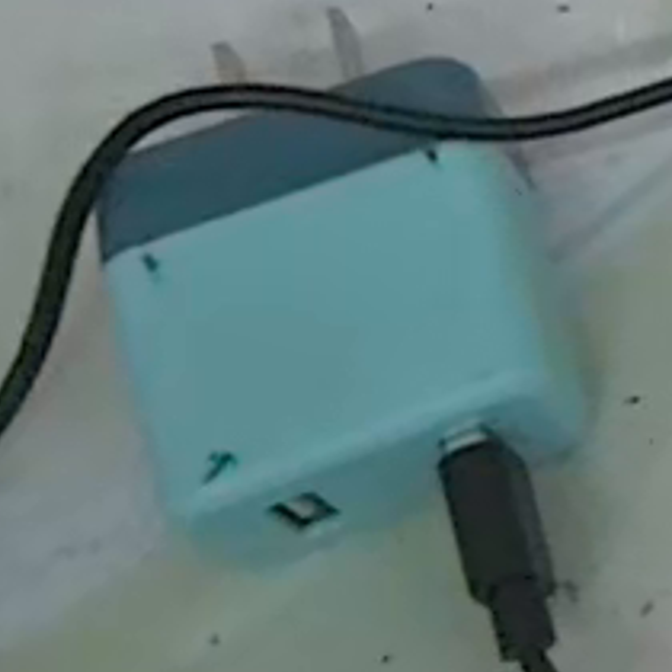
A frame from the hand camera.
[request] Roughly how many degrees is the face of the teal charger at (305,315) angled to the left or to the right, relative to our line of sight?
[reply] 20° left
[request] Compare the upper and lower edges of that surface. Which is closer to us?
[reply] lower
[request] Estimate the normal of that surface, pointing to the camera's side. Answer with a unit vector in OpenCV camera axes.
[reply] [-0.32, -0.29, -0.90]
